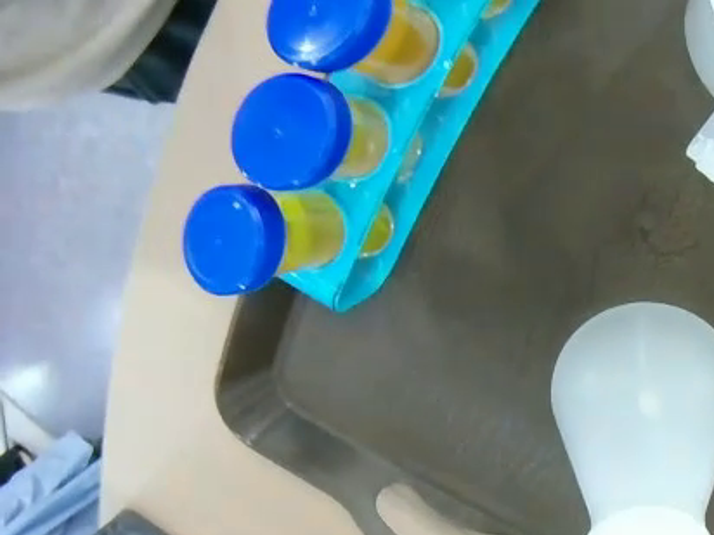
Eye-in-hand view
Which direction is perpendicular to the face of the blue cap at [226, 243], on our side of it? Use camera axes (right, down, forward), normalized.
x=-0.39, y=0.17, z=-0.90
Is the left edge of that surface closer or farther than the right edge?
Farther.
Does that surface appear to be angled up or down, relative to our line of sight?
Down.
